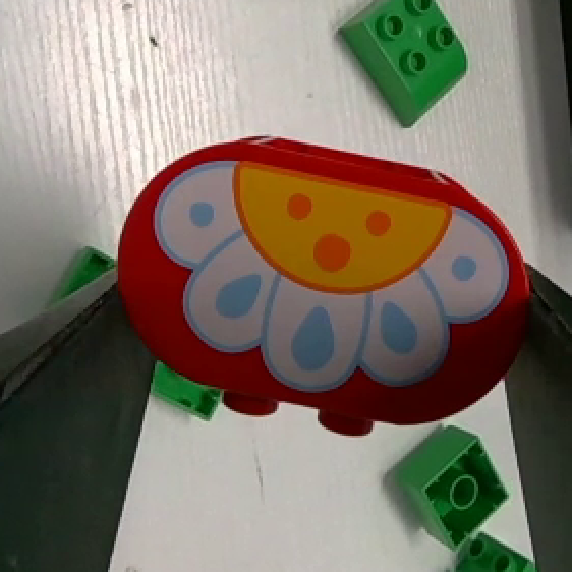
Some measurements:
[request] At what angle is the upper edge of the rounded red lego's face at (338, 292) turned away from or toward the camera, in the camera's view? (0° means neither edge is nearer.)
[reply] 15° toward
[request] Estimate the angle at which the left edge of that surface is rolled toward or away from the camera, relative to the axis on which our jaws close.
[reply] 1° away
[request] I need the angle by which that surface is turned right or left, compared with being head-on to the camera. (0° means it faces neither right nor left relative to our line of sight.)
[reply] 3° left
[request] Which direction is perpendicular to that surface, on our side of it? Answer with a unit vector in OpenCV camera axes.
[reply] [-0.11, 0.25, -0.96]
